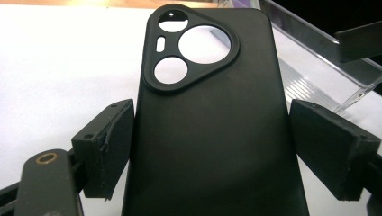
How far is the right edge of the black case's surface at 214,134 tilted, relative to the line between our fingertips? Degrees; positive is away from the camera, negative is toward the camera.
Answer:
3
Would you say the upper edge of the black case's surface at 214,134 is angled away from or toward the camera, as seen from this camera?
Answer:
Away.
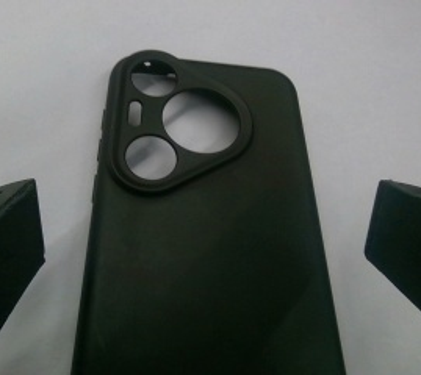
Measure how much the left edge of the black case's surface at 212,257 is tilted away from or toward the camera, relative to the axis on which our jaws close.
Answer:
8° toward.
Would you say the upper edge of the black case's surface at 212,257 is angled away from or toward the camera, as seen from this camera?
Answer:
Away.
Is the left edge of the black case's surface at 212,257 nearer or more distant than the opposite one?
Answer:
Nearer.
